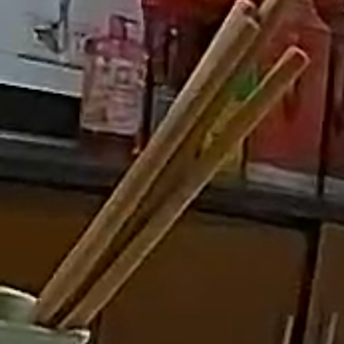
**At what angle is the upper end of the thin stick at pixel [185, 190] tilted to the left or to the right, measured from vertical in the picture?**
To the right by 39°

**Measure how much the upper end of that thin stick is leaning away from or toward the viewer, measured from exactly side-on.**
Toward the viewer by 5°

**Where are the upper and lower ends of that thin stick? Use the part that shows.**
[298, 46] and [65, 332]

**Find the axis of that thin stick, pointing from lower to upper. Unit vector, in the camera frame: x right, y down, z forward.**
(0.65, -0.76, -0.09)

